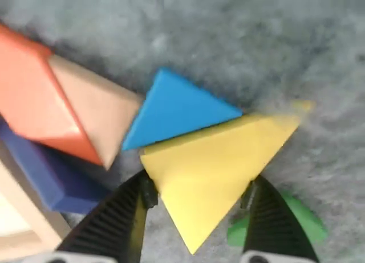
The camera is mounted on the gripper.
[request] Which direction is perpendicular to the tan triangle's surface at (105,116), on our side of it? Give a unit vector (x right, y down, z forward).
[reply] (0.02, 0.52, -0.86)
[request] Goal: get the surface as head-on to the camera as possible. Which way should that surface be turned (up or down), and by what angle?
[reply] Turn it 29° up.
